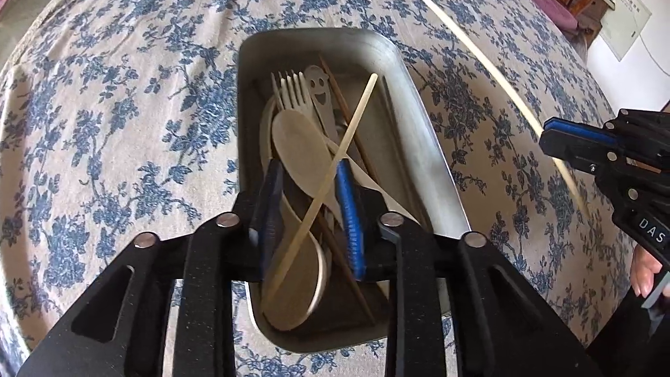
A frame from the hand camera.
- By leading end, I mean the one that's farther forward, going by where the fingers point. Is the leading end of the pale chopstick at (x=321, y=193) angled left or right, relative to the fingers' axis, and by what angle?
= 28° right
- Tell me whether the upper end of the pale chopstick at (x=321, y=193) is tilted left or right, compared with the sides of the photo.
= Right
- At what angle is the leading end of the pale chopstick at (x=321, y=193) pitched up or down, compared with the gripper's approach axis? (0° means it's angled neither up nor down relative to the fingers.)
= 30° up
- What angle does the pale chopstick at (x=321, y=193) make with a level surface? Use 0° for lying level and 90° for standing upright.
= 5°
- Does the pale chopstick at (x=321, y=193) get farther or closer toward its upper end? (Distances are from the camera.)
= Farther
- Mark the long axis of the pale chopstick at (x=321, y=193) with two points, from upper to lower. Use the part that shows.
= (x=375, y=73) and (x=260, y=308)
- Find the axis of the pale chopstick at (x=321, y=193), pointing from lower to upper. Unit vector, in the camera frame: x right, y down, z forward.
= [0.36, -0.82, 0.45]
